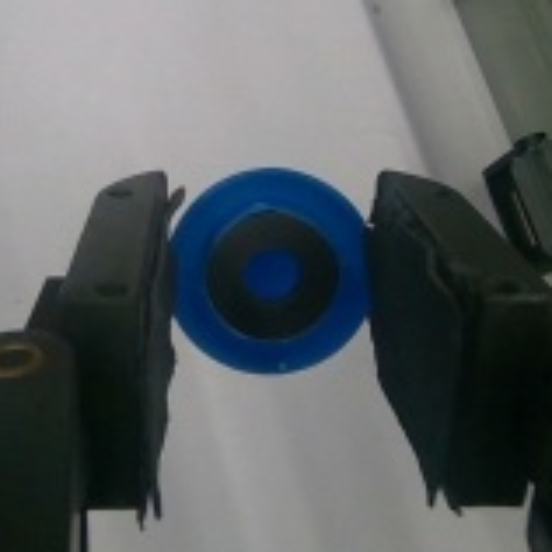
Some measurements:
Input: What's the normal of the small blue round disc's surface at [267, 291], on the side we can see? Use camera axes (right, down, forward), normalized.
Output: x=0.10, y=0.18, z=-0.98
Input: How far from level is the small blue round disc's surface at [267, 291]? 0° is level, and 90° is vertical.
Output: 19°.
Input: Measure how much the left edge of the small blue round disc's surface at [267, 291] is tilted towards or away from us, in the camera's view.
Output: 5° towards.
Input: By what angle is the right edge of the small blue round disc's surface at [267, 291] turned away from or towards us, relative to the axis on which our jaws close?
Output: 0°.
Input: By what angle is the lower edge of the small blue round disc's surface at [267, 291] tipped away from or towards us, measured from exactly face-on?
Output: 11° away.
